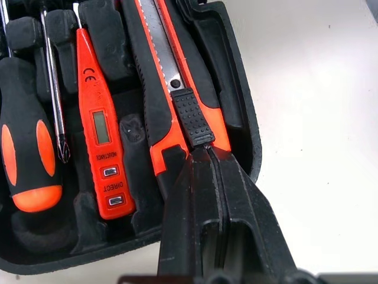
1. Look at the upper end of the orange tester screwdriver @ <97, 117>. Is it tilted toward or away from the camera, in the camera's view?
Away.
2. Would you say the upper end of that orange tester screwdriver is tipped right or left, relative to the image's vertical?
Left.
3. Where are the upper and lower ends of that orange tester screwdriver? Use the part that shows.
<76, 3> and <117, 217>
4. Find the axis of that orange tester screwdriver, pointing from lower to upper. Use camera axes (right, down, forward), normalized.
x=-0.26, y=-0.94, z=0.22
